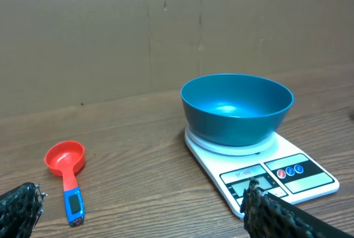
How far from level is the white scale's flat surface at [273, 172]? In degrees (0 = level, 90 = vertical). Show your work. Normal (right, down, forward): [0.03, -0.80, -0.60]
Up: [-0.01, -0.86, -0.51]
Result: 7°.
